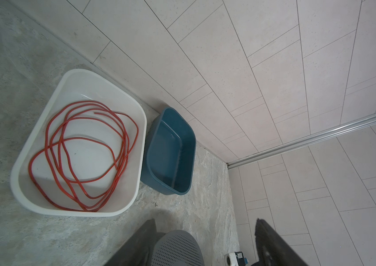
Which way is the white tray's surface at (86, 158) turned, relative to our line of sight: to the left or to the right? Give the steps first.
Normal (right, down, forward): (0.77, -0.37, -0.52)
Result: to the right
